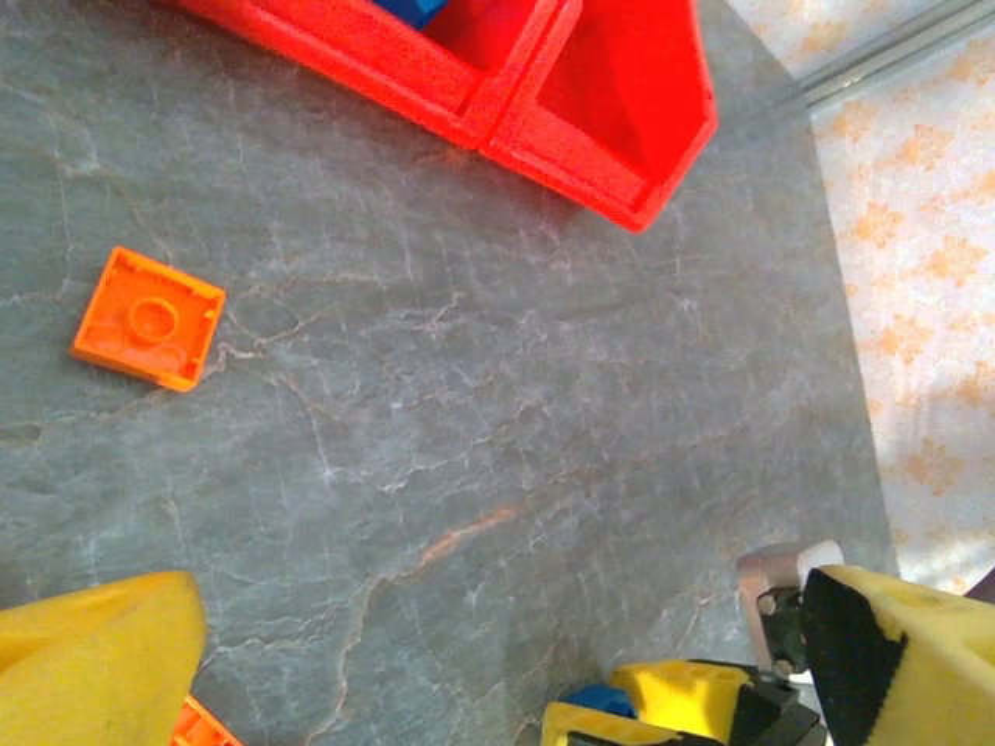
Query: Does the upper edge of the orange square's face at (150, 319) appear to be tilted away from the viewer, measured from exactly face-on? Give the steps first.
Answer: Normal (right, down, forward): (0.67, -0.13, -0.73)
Result: yes
